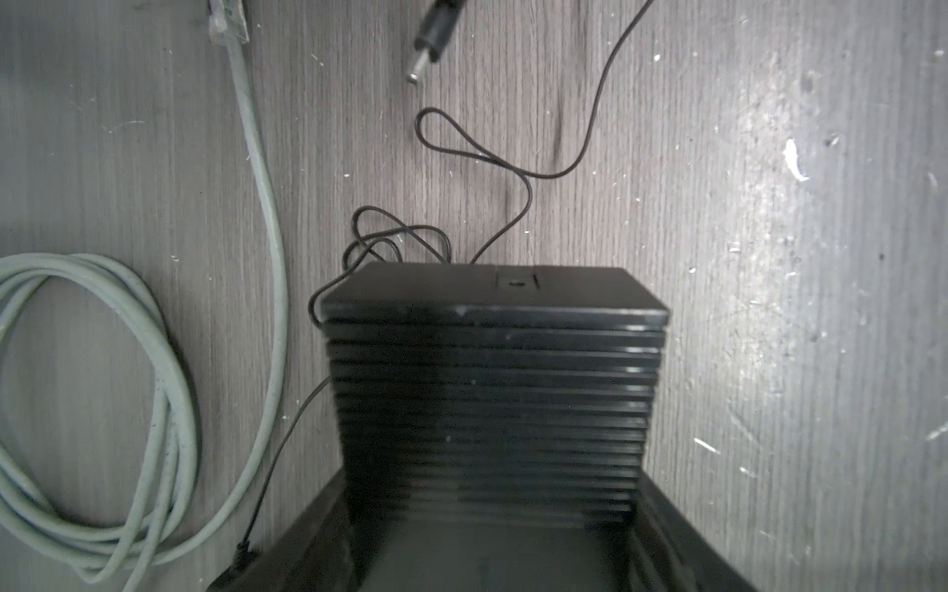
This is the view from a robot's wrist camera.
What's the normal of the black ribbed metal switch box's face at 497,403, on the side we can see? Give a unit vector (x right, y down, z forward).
x=-0.08, y=0.32, z=-0.94
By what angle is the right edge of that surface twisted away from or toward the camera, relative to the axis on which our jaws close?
3 deg toward
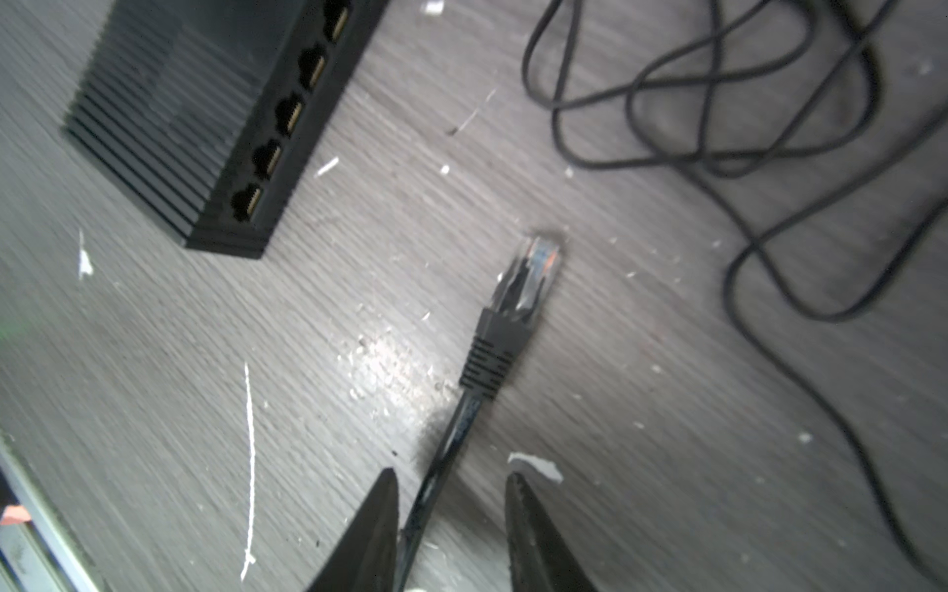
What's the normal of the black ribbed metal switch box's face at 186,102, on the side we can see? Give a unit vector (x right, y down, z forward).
x=-0.19, y=0.01, z=-0.98
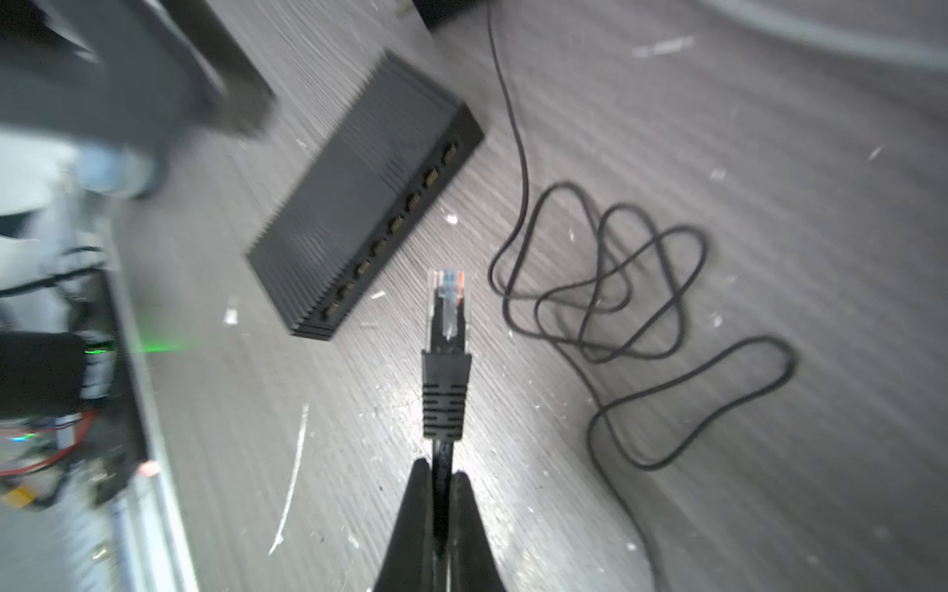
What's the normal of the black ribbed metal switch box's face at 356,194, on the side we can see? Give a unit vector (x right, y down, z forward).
x=-0.36, y=-0.18, z=-0.92
